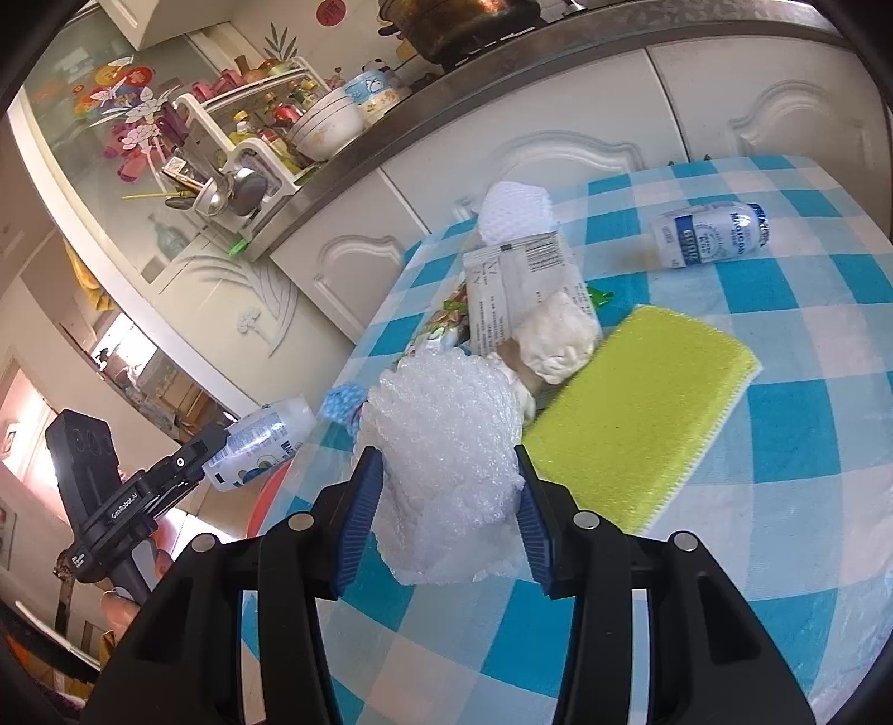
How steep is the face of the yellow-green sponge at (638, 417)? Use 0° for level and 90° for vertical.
2°.
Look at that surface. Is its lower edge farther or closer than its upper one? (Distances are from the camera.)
Closer.
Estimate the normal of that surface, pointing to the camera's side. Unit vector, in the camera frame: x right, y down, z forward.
(-0.53, -0.59, -0.61)
